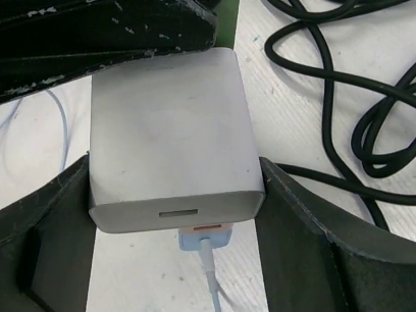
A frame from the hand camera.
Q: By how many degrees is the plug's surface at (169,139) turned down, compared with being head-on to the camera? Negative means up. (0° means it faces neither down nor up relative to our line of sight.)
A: -25
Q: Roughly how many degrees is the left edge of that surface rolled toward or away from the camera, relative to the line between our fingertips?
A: Away by 2°
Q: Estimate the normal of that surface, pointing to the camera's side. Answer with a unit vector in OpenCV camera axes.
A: (0.03, -0.38, -0.92)
